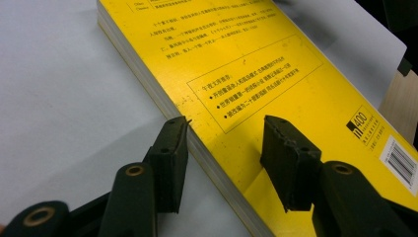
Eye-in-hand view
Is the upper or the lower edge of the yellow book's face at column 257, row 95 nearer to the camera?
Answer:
lower
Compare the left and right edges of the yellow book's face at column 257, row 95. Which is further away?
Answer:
right
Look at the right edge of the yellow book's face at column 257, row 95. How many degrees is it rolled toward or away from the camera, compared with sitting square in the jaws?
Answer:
away by 19°
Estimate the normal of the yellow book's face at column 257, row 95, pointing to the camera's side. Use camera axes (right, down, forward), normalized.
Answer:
[0.33, -0.43, -0.84]
